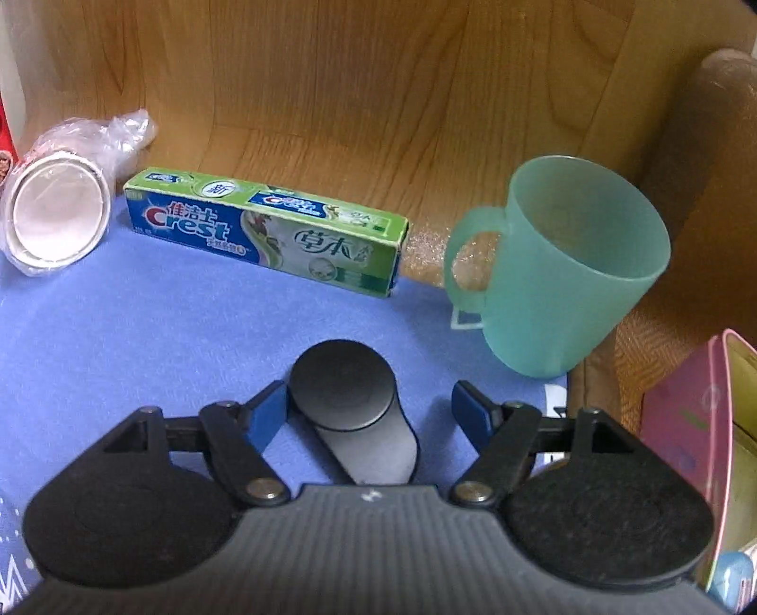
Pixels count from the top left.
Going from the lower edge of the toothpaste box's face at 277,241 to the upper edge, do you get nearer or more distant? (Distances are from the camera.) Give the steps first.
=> Normal (right, down, forward): (-0.21, 0.60, -0.77)
Result: Nearer
